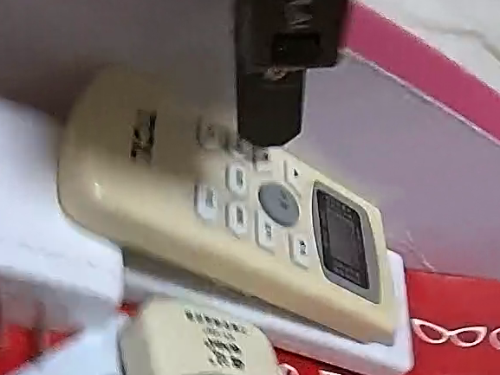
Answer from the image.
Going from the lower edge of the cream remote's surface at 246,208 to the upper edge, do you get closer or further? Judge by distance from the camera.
further

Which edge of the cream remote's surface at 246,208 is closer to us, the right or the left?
the left edge

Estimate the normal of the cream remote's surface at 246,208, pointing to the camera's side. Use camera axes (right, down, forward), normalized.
[0.62, -0.43, -0.66]

